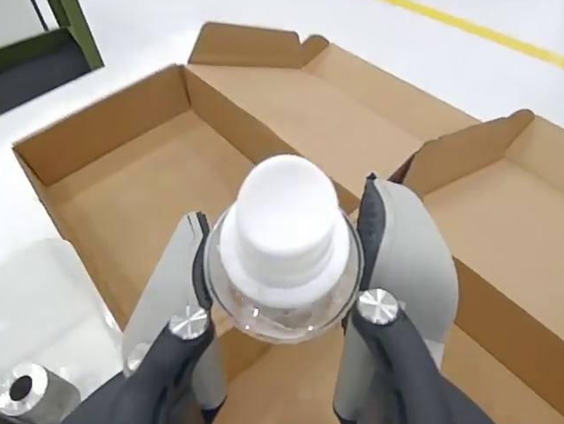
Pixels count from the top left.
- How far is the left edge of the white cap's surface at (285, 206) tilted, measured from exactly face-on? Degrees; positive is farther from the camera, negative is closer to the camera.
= 1
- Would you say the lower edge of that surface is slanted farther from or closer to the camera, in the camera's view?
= closer
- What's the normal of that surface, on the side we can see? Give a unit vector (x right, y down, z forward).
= (-0.02, -0.37, -0.93)
